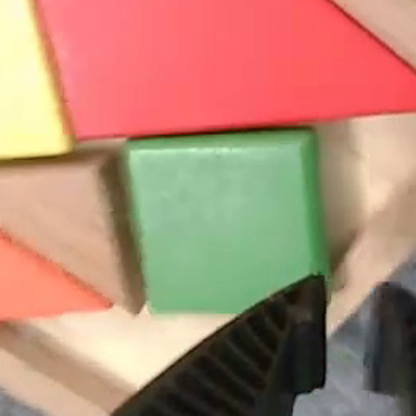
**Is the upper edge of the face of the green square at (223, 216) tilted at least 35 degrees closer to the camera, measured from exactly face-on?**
No.

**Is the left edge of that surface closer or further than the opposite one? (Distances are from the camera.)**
Further.

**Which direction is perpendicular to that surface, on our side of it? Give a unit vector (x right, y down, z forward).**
[-0.24, 0.42, -0.88]

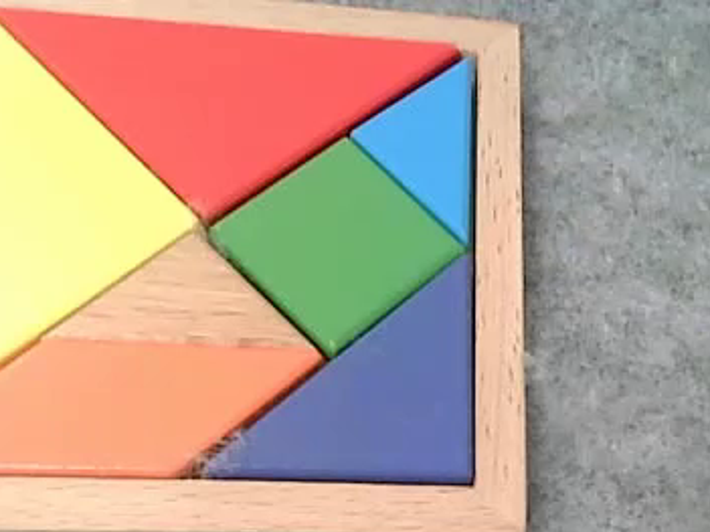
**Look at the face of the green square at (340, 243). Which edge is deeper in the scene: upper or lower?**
Upper.

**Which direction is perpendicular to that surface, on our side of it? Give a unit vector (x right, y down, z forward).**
[-0.07, -0.52, -0.85]

